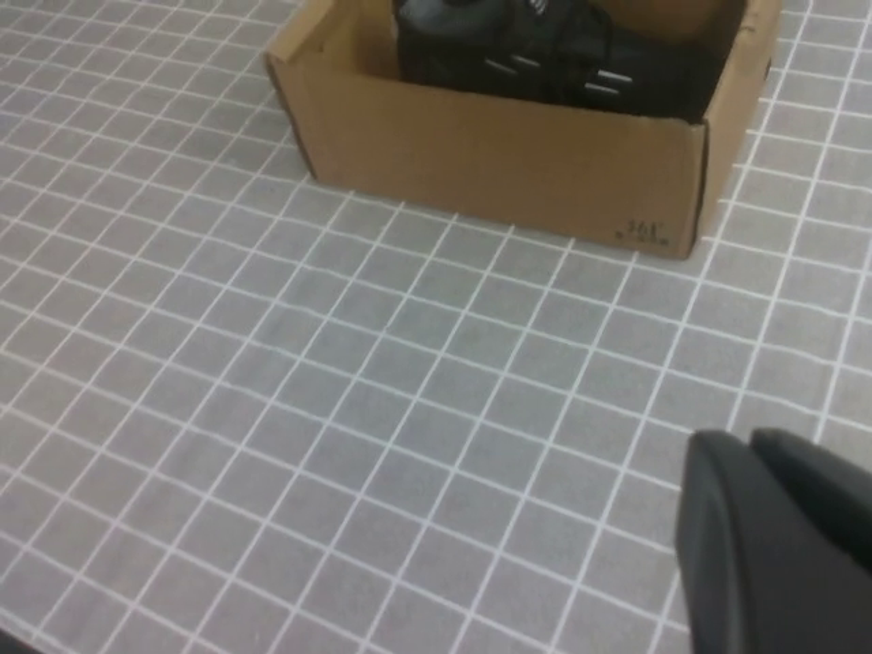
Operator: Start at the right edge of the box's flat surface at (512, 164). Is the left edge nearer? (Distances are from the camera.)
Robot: No
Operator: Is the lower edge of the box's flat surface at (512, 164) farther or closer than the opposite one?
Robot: Farther
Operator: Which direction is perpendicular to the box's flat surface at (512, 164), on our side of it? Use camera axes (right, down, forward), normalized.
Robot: x=-0.40, y=0.81, z=-0.43
